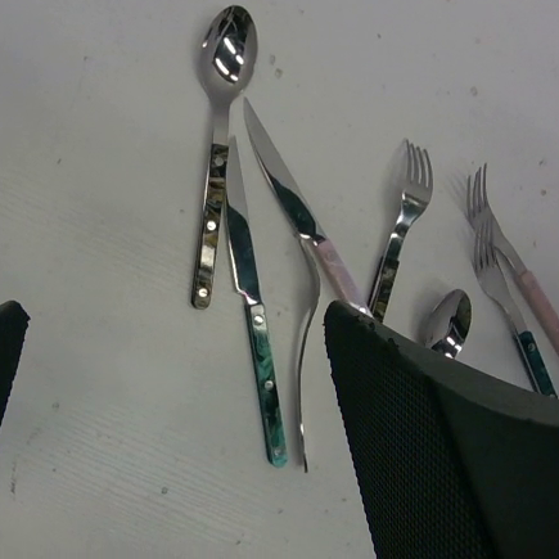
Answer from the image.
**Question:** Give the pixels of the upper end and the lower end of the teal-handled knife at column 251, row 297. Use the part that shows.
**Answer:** column 224, row 139 and column 279, row 466

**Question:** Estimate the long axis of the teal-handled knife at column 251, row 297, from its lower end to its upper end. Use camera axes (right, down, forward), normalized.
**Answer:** x=-0.17, y=-0.99, z=0.01

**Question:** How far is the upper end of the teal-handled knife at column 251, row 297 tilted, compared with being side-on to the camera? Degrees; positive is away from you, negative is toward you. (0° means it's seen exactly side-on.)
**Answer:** -1

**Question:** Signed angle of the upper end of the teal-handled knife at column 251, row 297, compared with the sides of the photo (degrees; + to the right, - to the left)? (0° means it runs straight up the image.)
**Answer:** -10

